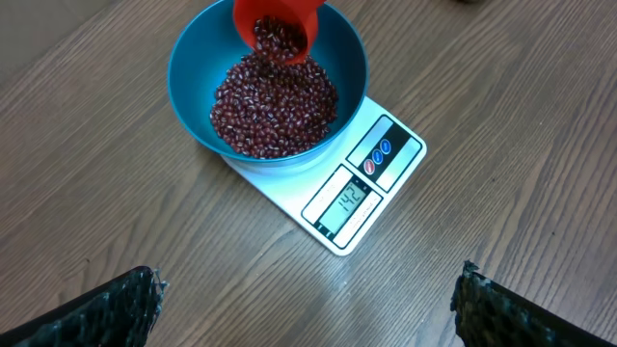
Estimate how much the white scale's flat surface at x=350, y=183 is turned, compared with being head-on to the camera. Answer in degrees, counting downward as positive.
-11
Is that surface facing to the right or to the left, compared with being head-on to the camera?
Right
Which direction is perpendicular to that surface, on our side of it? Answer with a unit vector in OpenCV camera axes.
(0.07, -0.22, -0.97)
